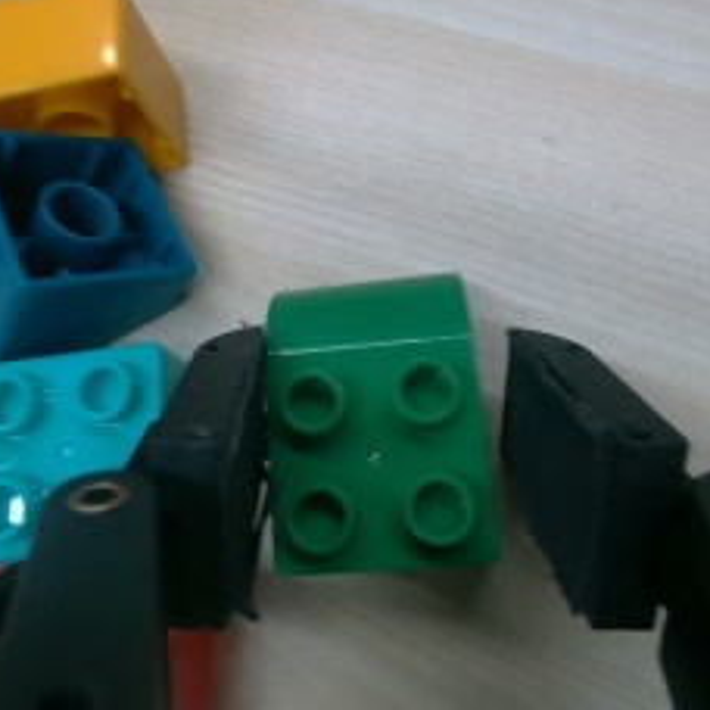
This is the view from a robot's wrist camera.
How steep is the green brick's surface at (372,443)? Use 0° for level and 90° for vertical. 7°
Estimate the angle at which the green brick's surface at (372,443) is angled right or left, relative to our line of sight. left by 6°
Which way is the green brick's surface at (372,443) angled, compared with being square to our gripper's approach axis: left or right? left
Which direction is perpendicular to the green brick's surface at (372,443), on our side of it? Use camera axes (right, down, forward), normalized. (-0.13, -0.10, -0.99)
